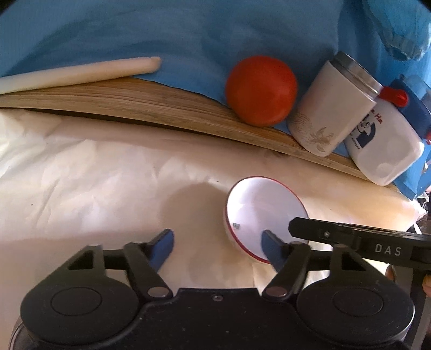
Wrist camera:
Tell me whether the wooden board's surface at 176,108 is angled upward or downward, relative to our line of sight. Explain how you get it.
Normal (right, down, forward): (0.28, -0.54, -0.79)
Result: Upward.

